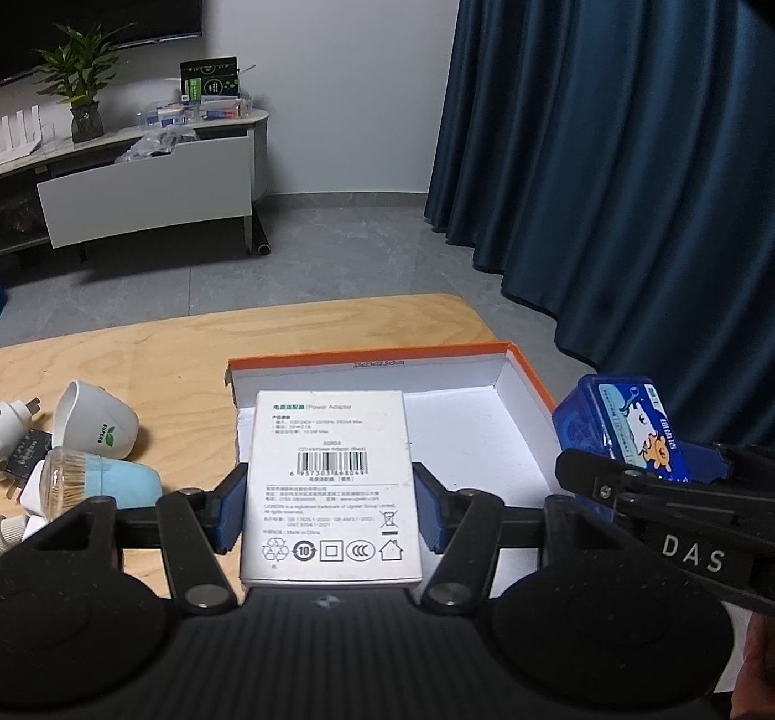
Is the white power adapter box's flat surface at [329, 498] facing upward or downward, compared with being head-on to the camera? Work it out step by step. Normal (right, down, forward): (0.09, -0.68, -0.73)
Result: up
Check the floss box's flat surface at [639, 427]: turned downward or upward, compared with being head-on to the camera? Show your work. Normal (right, down, forward): (0.24, -0.58, -0.78)
Result: up
